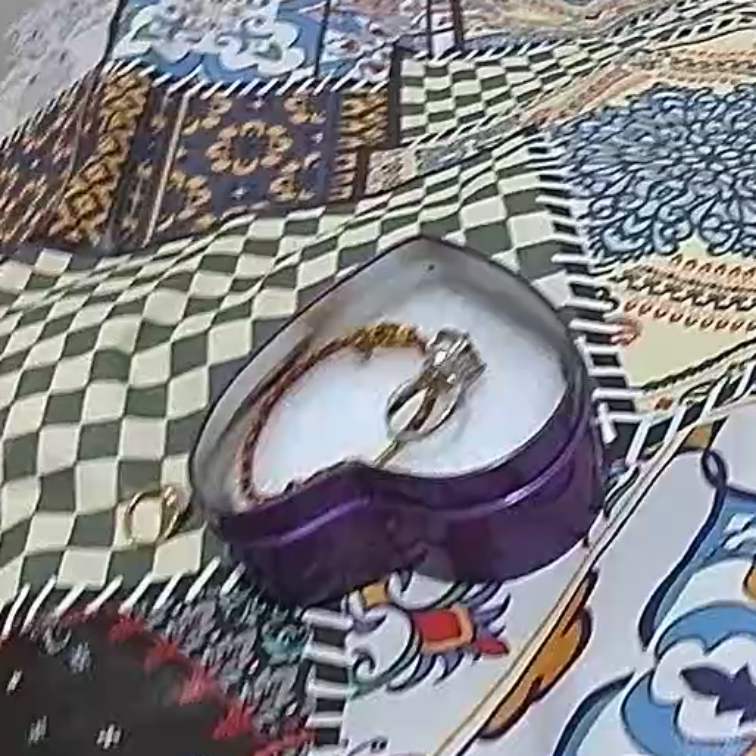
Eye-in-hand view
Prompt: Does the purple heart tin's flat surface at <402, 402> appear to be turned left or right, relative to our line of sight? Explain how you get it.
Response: Normal (right, down, forward): x=-0.43, y=-0.70, z=-0.57
Result: Left.

